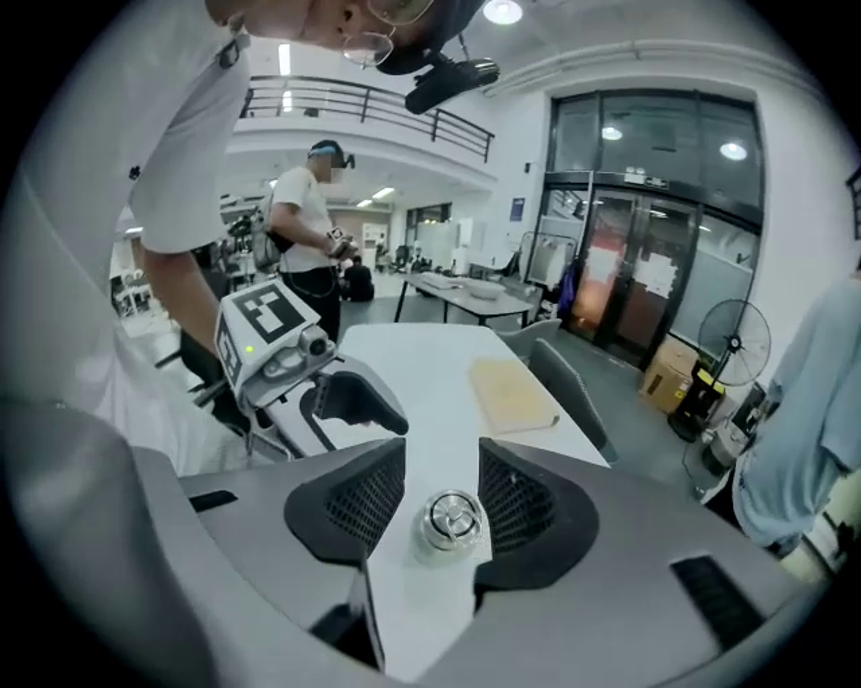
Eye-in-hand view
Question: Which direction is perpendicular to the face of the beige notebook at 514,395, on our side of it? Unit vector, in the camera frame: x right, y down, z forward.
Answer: x=0.11, y=-0.85, z=-0.52

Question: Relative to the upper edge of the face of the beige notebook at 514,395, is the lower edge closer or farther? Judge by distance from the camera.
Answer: closer

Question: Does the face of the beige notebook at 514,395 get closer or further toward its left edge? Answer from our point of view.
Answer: closer

